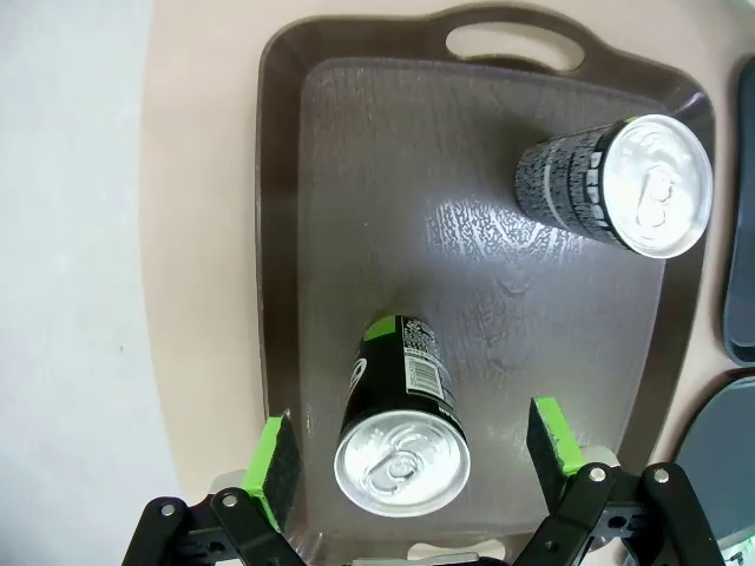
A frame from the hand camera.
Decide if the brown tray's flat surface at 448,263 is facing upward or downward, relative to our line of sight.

down

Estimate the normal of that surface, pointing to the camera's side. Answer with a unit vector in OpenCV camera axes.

(-0.01, 0.25, -0.97)

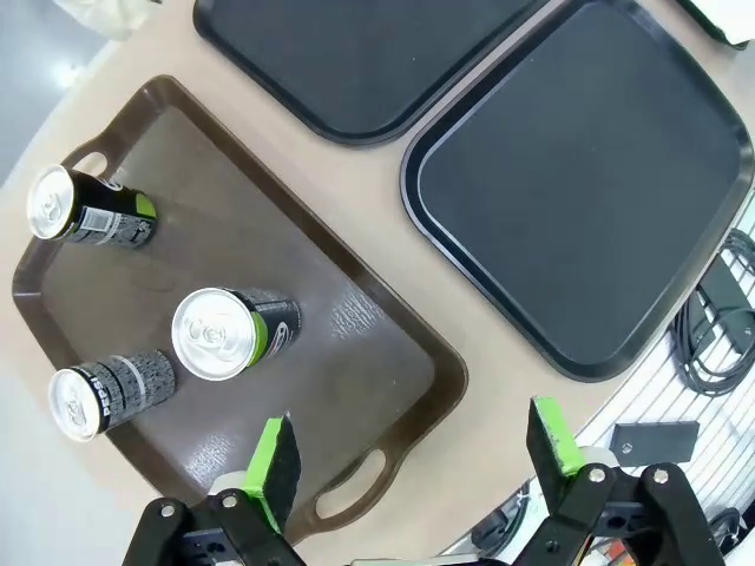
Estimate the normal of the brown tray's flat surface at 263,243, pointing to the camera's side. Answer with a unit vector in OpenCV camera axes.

(-0.04, 0.02, -1.00)

